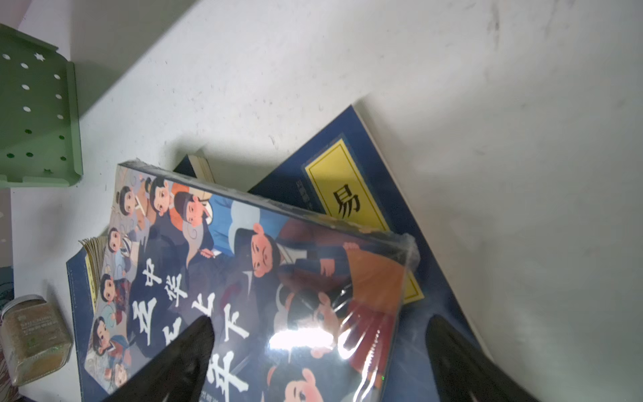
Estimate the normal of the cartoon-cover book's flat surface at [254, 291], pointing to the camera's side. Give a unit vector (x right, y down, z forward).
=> x=-0.43, y=-0.01, z=-0.90
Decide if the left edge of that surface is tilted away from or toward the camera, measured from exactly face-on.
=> Away from the camera
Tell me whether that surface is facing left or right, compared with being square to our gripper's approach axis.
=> Left
